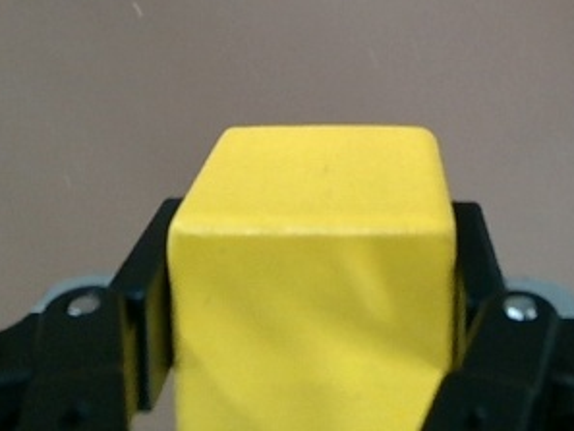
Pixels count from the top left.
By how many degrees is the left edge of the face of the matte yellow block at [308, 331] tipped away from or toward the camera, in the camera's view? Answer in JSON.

{"direction": "away", "degrees": 3}

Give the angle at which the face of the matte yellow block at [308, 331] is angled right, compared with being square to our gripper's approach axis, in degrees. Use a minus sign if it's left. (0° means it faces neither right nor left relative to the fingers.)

2

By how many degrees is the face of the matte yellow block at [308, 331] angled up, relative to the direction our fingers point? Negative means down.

-3

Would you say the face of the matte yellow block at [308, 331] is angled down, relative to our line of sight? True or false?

True.

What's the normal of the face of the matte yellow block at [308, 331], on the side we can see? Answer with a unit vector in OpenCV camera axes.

[-0.07, 0.46, -0.88]

